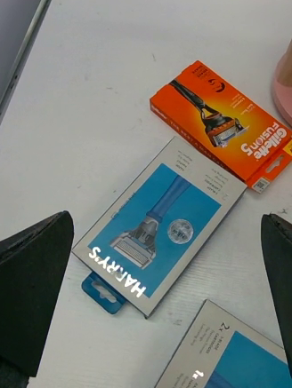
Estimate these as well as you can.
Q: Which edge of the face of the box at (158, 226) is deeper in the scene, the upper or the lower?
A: Upper.
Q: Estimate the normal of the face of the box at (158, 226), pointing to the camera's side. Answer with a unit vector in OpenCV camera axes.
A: [-0.07, -0.35, -0.94]
